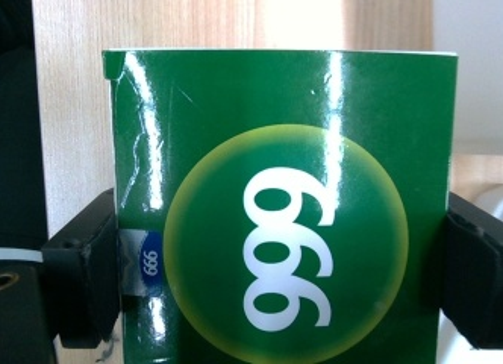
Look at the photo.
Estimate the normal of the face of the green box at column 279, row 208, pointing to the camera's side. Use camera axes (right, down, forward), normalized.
[0.04, 0.14, -0.99]

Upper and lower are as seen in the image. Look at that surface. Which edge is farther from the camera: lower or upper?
The lower edge.

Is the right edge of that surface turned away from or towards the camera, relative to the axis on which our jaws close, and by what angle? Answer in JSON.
{"direction": "away", "degrees": 1}

